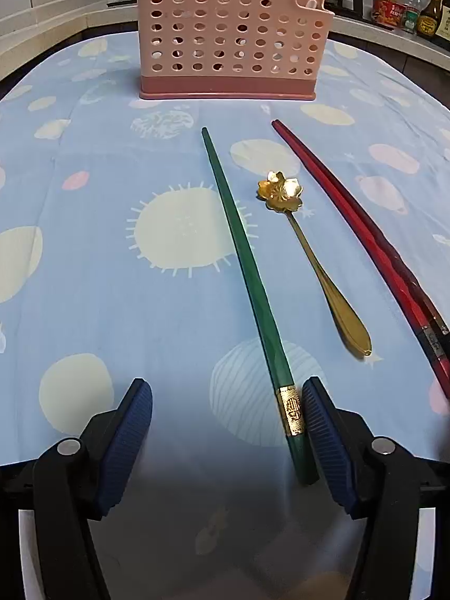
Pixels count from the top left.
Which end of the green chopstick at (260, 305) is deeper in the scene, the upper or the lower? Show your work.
Ends: upper (203, 127); lower (310, 484)
Axis, lower to upper (right, down, forward): x=-0.20, y=-0.84, z=0.51
Result: Upper.
